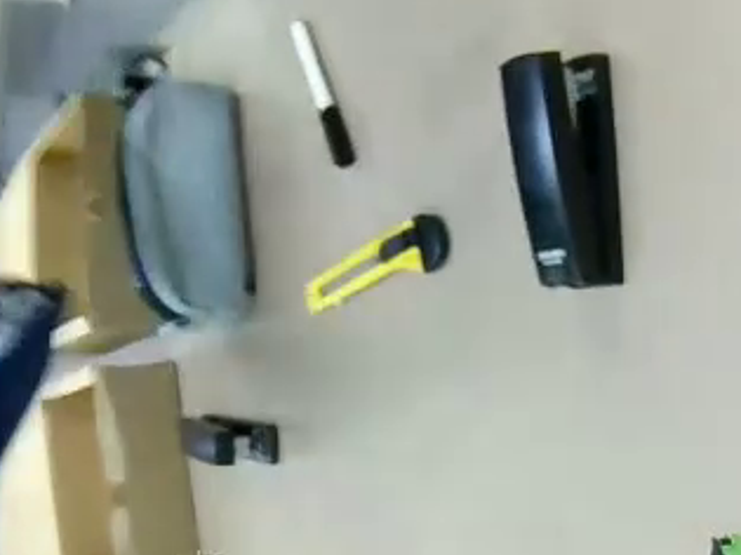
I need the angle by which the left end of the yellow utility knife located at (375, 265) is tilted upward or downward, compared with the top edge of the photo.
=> 26° downward
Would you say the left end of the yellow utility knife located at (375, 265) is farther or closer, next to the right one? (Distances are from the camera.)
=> farther
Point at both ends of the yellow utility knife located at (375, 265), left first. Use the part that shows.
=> (303, 300) and (447, 229)
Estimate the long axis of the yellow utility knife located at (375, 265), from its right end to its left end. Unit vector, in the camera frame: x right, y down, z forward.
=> (-0.55, 0.27, 0.79)
